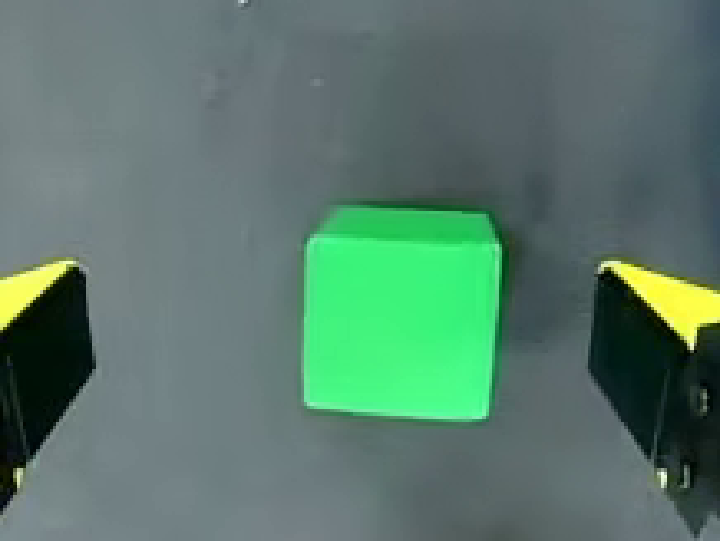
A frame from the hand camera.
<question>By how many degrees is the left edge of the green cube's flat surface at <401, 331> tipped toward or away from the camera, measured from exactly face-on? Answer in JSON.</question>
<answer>{"direction": "away", "degrees": 4}</answer>
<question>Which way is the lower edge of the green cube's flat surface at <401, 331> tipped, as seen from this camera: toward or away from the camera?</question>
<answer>Away.</answer>
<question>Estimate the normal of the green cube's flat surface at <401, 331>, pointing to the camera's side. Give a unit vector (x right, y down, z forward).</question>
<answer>x=-0.12, y=0.24, z=-0.96</answer>
